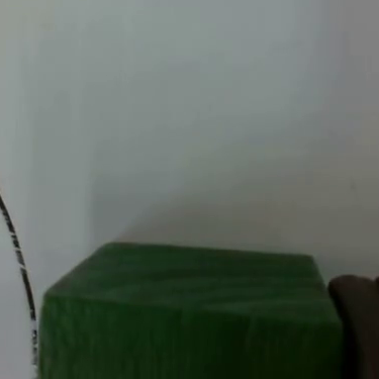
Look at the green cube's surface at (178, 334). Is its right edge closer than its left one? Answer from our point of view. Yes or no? yes
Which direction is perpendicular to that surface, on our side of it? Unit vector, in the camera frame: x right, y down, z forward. (-0.15, 0.03, -0.99)
